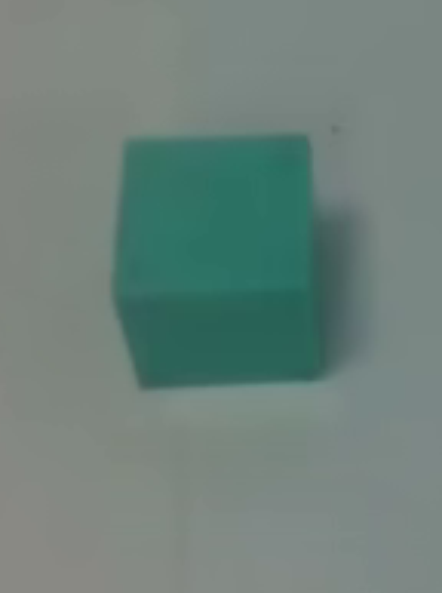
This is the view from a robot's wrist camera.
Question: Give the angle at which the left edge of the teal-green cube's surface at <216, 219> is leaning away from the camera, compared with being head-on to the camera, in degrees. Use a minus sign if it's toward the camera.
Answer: 8

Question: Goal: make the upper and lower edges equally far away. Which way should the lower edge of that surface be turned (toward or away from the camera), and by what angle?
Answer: turn it away from the camera by 35°

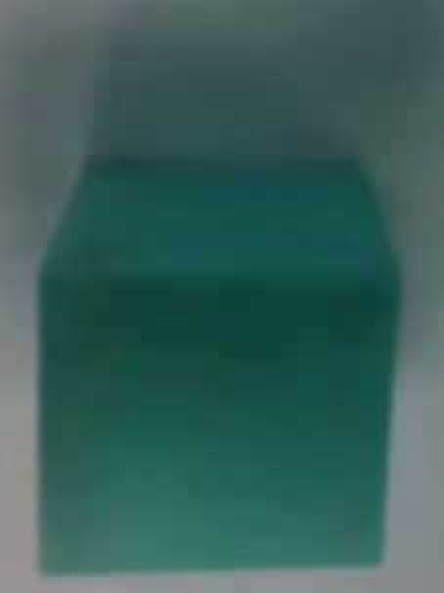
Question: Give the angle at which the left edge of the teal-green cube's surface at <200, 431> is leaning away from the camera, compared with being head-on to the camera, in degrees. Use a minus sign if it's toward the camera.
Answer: 2

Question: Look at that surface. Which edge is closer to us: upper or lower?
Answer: upper

